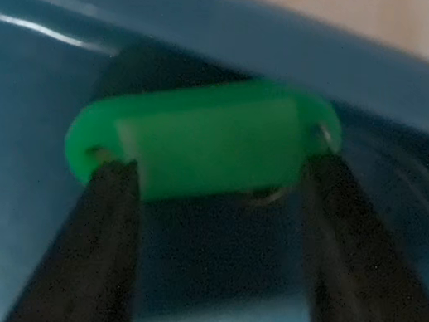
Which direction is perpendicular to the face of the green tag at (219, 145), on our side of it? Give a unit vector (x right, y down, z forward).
(-0.06, 0.50, -0.86)
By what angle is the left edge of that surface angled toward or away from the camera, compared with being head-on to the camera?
away by 4°
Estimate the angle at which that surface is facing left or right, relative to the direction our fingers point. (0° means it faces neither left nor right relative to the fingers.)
left by 3°
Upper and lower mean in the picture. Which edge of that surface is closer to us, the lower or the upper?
upper
